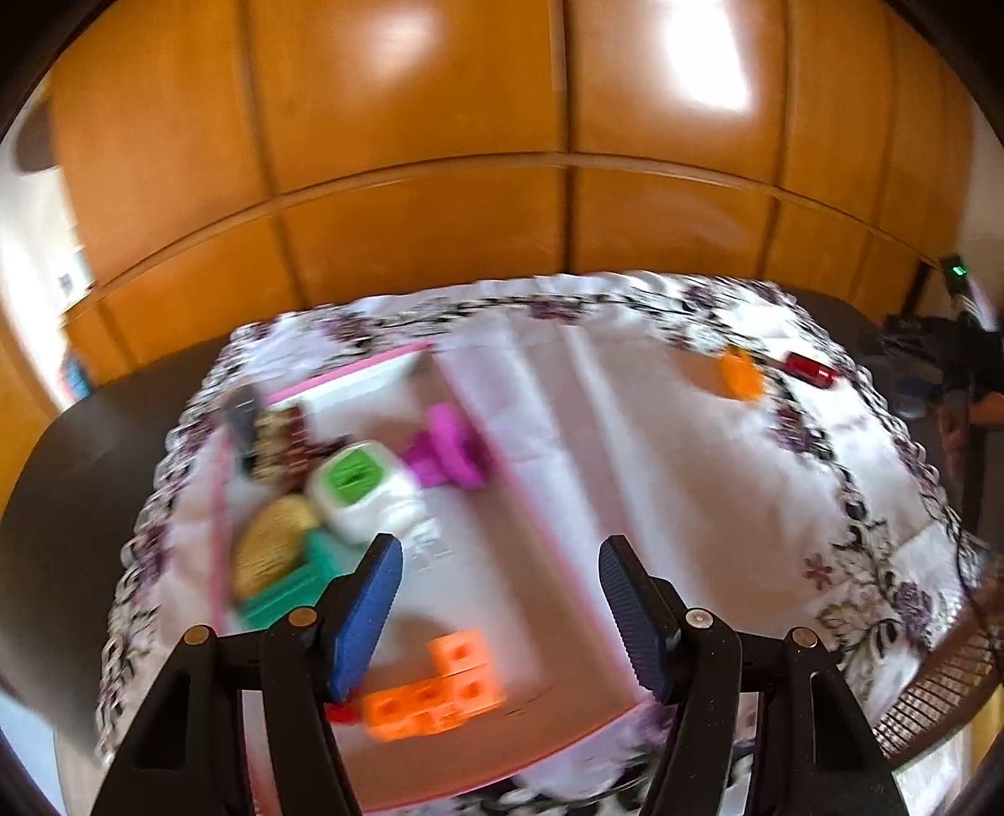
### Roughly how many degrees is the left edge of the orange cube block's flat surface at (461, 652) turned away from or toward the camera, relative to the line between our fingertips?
Toward the camera by 1 degree.

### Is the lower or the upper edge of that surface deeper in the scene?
The upper edge.

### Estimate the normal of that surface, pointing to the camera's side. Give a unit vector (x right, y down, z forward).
x=0.03, y=-0.80, z=-0.60

